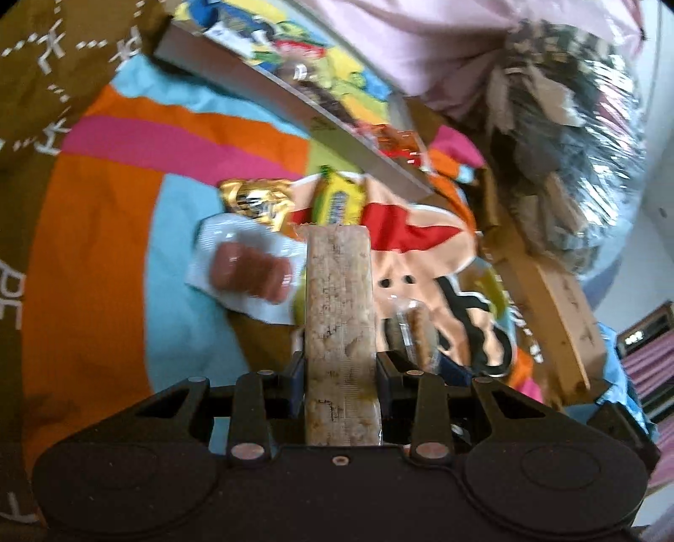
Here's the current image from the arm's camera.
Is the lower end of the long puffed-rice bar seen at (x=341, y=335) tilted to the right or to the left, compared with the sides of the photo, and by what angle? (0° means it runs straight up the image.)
1 degree right
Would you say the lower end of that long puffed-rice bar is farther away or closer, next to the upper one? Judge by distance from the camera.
Closer
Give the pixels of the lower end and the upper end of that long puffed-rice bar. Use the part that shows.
(x=342, y=446) and (x=340, y=224)
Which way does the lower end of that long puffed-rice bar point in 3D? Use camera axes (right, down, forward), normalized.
[0.00, 0.89, -0.46]
